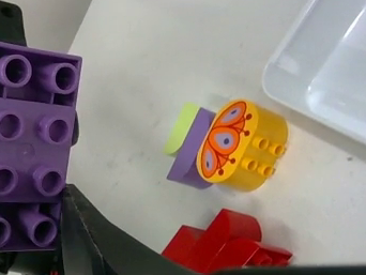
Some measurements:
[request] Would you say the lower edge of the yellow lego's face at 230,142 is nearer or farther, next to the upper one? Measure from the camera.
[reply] Nearer
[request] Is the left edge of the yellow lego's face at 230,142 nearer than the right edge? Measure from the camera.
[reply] No
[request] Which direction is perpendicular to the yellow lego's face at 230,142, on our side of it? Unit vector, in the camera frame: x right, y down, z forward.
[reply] (-0.70, -0.26, -0.66)
